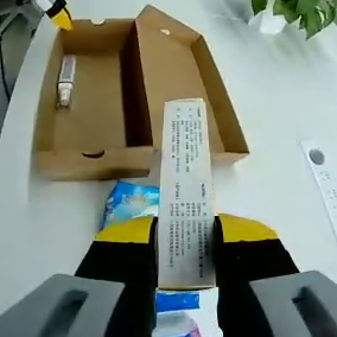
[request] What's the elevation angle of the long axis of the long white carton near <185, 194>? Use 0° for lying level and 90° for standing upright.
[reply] 0°
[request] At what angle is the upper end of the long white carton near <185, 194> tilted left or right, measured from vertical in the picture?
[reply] Left by 1°
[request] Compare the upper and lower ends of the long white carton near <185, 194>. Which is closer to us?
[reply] Lower
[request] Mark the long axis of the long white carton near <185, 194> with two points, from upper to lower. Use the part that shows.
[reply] <184, 97> and <186, 290>
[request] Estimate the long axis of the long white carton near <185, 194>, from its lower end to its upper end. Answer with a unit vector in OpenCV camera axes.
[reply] (0.03, -0.90, 0.44)
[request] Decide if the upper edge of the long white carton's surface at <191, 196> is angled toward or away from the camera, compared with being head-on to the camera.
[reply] Away
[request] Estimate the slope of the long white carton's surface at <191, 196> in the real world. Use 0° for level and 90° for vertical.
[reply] 14°
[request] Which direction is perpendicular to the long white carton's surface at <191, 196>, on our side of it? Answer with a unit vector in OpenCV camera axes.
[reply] (-0.09, -0.43, -0.90)
